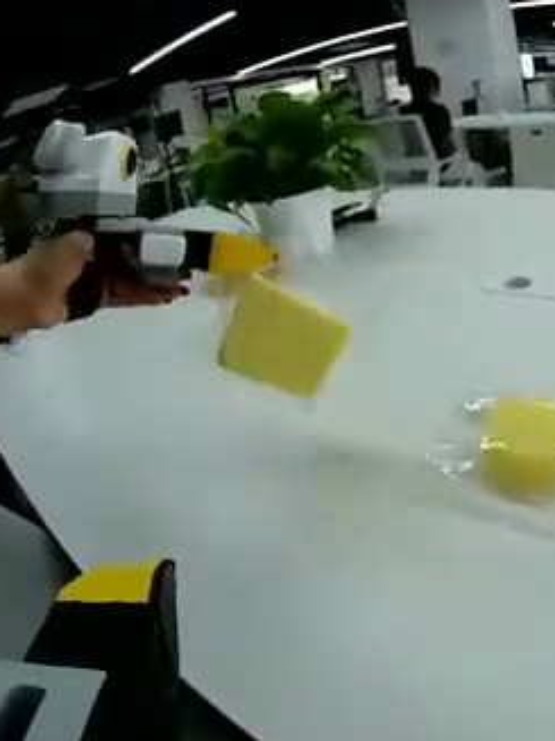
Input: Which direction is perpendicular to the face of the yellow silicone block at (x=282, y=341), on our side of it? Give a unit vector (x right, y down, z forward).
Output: [-0.01, 0.23, -0.97]
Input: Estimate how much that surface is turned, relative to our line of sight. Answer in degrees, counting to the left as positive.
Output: 0
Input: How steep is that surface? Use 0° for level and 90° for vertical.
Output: 74°
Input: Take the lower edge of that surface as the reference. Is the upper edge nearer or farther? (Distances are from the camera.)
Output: Nearer
